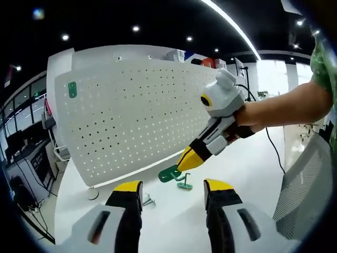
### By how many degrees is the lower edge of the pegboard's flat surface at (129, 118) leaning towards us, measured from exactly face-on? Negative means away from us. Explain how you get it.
Normal (right, down, forward): [0.56, 0.18, -0.81]
Result: -7

